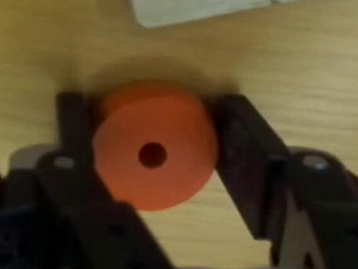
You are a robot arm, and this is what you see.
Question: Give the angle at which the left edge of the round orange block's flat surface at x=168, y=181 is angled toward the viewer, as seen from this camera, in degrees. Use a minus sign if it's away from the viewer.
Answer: 10

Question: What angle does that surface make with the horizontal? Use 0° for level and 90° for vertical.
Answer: 7°

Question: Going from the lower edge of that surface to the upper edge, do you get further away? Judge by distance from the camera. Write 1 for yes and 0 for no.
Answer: 0

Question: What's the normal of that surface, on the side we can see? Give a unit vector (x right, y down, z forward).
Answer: (0.18, 0.41, -0.89)

